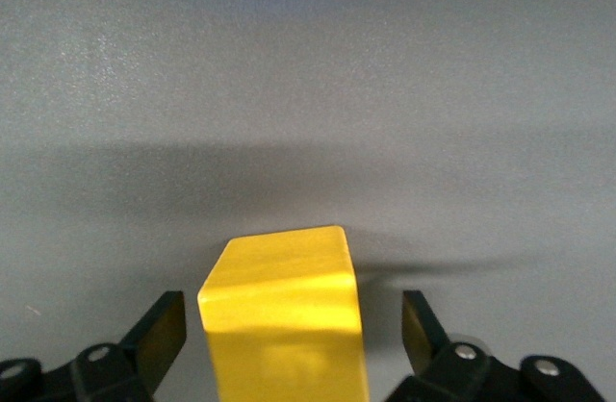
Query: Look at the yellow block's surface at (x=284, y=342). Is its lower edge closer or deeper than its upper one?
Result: Deeper
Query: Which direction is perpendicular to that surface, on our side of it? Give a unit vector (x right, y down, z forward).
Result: [0.02, 0.24, -0.97]
